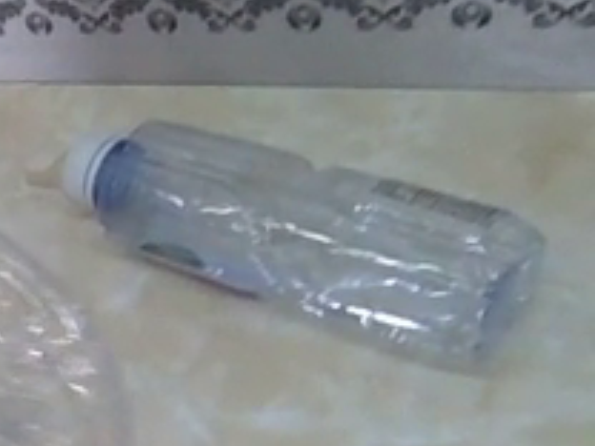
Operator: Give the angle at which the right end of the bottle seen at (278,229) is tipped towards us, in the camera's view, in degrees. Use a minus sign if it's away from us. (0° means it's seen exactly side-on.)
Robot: 22
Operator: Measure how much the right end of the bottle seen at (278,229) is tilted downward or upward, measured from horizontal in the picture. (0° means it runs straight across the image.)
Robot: Downward by 18°
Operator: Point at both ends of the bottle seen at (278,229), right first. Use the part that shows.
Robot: (522,310) and (66,159)
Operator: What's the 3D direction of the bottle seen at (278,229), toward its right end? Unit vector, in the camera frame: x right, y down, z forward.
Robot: x=0.87, y=0.34, z=-0.35
